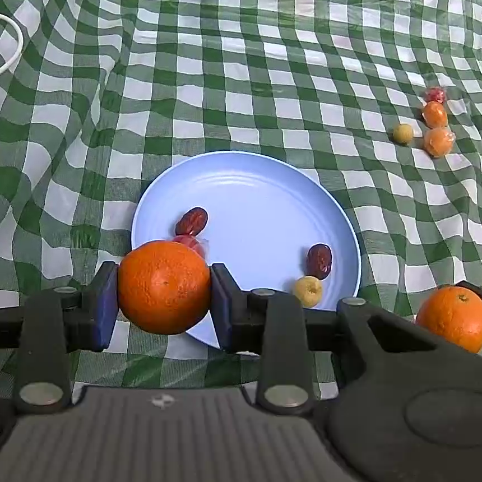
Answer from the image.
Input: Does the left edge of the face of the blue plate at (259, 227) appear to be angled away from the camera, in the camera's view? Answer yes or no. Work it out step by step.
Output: Normal (right, down, forward): x=0.23, y=-0.46, z=-0.86
Result: no
